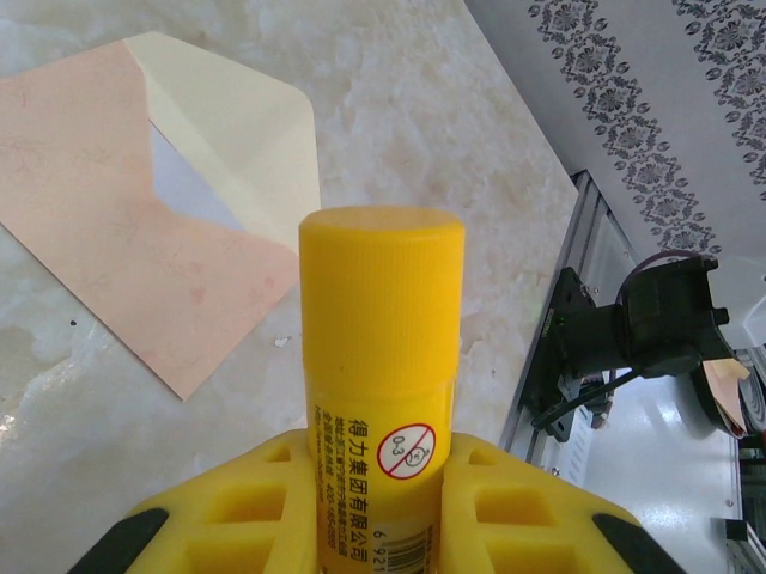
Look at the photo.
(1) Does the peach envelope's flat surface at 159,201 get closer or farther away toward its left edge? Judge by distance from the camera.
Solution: closer
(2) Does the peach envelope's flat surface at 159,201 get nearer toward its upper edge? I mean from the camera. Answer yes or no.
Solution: no
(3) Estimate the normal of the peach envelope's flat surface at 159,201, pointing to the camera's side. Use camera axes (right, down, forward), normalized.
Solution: (0.67, -0.26, -0.69)
